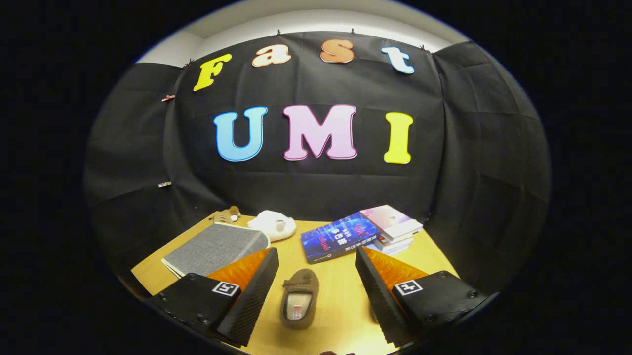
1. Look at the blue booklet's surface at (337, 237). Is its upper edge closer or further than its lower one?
further
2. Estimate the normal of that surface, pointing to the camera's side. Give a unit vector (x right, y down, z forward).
(-0.27, -0.91, -0.30)
